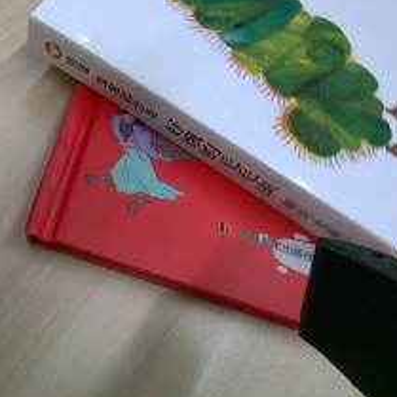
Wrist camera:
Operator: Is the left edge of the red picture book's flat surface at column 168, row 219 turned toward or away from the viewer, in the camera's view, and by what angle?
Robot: 20° toward the viewer.
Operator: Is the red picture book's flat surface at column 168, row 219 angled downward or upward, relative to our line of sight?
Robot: Upward.
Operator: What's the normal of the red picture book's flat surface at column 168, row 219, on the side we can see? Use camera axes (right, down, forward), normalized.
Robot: x=0.38, y=-0.37, z=-0.85
